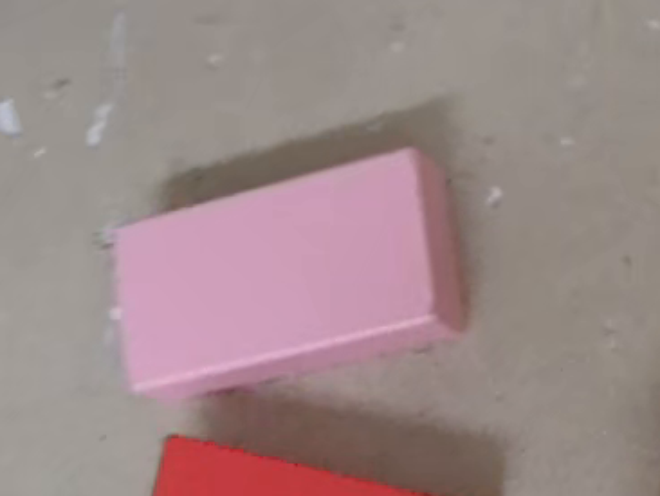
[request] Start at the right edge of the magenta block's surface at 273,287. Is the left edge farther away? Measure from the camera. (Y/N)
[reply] Y
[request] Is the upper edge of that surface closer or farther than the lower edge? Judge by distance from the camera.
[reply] farther
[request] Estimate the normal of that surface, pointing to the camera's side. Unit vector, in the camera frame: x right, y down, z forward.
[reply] [-0.42, -0.19, -0.88]
